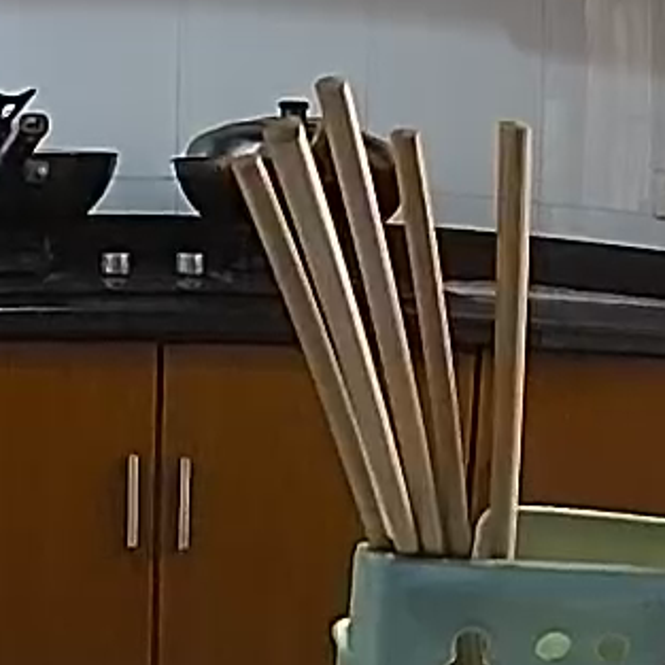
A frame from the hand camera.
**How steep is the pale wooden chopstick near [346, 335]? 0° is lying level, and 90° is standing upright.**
61°

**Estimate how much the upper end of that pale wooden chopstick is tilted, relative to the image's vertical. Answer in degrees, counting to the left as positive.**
17

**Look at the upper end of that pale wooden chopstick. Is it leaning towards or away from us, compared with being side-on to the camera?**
Towards us

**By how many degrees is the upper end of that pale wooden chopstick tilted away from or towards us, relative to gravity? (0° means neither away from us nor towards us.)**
23° towards us

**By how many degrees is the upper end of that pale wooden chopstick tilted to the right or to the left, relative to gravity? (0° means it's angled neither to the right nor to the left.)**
19° to the left

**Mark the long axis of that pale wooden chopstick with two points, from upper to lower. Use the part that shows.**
[276, 118] and [411, 554]

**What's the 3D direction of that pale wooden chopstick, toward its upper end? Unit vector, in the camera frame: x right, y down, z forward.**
(-0.26, -0.86, -0.43)

